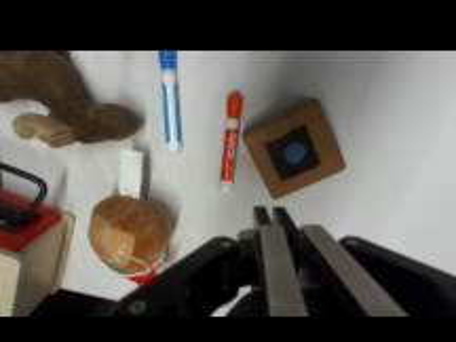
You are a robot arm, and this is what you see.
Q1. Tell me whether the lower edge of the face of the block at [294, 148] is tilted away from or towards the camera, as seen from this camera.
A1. Away.

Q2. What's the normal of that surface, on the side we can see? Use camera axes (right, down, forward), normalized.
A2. (-0.06, 0.28, -0.96)

